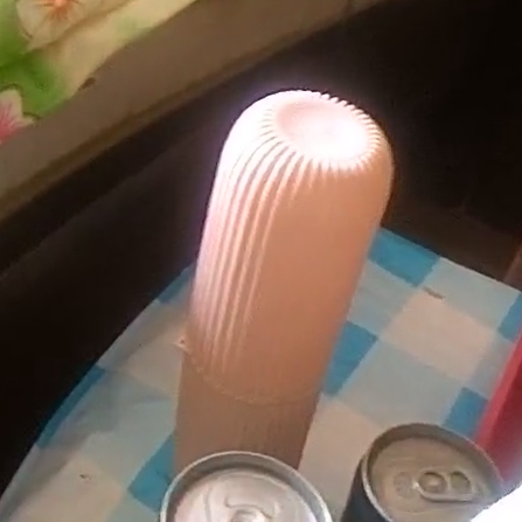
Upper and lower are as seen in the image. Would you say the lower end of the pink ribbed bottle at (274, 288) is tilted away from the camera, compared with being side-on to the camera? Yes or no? yes
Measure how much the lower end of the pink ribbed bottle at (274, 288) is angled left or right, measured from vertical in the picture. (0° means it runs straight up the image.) left by 15 deg
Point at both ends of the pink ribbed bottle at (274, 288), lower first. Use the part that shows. (232, 483) and (334, 98)
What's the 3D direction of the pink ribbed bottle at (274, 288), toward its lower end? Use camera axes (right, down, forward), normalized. (-0.21, 0.79, 0.57)
